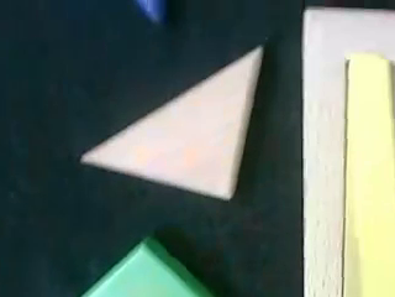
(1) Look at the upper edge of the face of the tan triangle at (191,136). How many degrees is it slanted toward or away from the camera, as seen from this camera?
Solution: 7 degrees toward the camera
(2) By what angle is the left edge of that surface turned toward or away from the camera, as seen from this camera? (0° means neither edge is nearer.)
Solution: 11 degrees away from the camera
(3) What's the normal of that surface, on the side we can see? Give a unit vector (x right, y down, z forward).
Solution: (-0.19, 0.14, -0.97)
